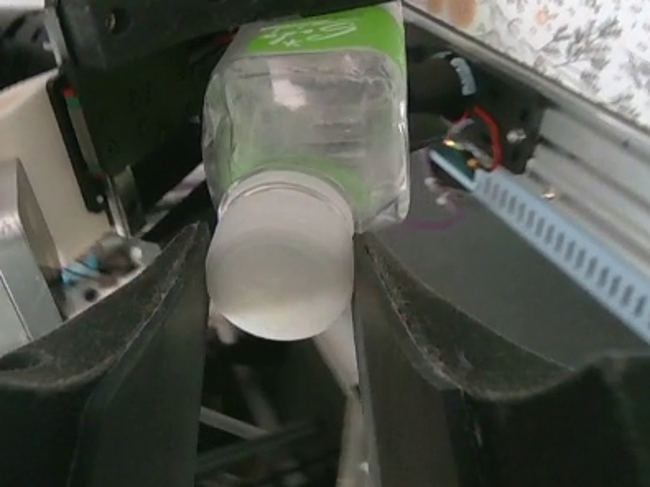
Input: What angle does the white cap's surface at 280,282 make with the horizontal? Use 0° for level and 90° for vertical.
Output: 69°
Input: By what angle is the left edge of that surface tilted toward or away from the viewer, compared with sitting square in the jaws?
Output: 2° toward the viewer
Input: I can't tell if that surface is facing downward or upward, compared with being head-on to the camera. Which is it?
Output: Downward
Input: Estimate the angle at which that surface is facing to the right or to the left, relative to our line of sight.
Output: 1° to the right
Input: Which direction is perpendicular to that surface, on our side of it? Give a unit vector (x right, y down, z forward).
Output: x=0.07, y=0.47, z=-0.88
